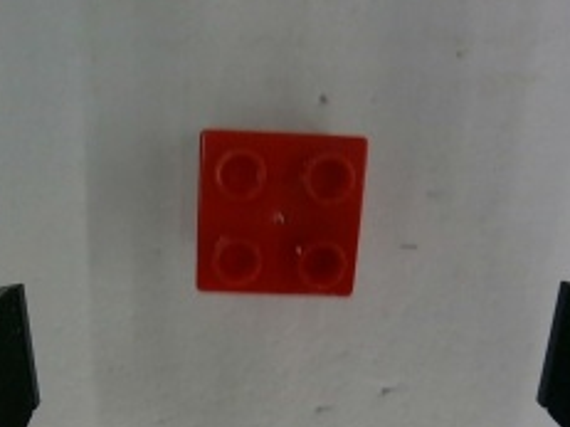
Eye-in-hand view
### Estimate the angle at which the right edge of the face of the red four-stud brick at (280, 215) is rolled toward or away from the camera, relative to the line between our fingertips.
1° away from the camera.

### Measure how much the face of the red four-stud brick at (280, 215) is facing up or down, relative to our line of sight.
8° down.

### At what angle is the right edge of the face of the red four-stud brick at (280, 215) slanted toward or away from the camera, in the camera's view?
7° away from the camera.

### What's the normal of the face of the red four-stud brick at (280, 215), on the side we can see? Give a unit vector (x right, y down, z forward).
(0.13, 0.14, -0.98)

